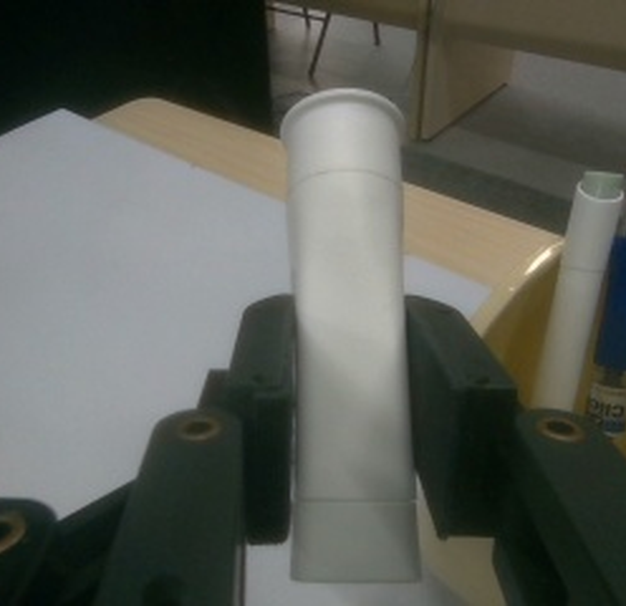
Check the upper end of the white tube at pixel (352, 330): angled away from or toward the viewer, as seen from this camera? Away
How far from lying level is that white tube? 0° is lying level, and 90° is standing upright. 26 deg
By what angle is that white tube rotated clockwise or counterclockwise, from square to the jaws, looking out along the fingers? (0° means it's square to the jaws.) 0 deg
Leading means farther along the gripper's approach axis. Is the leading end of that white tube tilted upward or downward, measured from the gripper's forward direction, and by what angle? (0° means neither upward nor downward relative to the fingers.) 53 deg up
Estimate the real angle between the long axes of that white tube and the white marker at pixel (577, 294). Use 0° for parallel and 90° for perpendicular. 32 deg
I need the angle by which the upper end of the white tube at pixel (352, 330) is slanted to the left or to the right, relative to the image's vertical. 2 deg left
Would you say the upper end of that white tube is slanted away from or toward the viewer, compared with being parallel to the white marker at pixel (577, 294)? Away
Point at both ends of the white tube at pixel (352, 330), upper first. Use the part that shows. (344, 88) and (359, 583)
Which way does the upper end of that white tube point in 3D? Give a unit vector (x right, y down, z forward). x=-0.01, y=-0.94, z=0.33
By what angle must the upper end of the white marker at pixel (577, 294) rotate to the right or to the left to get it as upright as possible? Turn it 9 deg right
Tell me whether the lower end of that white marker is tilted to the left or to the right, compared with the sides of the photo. Left
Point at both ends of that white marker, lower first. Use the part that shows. (551, 409) and (603, 173)
